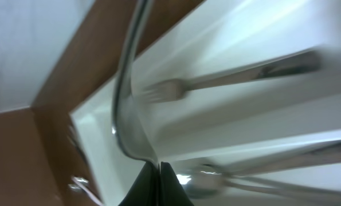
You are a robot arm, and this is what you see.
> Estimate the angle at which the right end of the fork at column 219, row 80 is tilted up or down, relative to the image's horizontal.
Up by 12°.
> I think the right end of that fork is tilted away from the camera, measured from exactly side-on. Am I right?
No.
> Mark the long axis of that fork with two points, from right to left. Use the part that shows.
column 320, row 58 and column 144, row 96
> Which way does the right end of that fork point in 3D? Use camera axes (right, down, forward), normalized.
x=0.76, y=-0.12, z=-0.64
